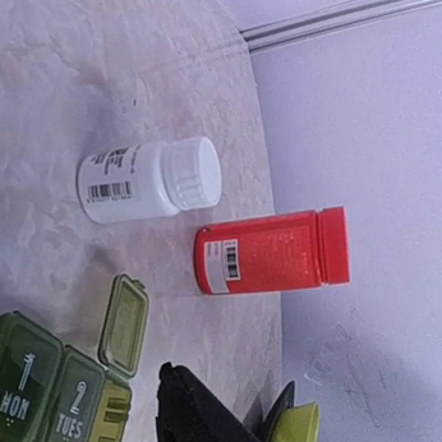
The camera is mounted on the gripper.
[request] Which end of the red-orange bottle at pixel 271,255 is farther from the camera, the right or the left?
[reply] The left end.
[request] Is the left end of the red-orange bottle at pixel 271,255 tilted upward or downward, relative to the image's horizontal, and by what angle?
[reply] 5 degrees downward.
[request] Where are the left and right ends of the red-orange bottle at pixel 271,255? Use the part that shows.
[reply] 195,261 and 348,246
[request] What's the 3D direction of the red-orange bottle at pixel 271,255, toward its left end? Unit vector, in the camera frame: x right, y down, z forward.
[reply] (-0.95, 0.10, 0.28)
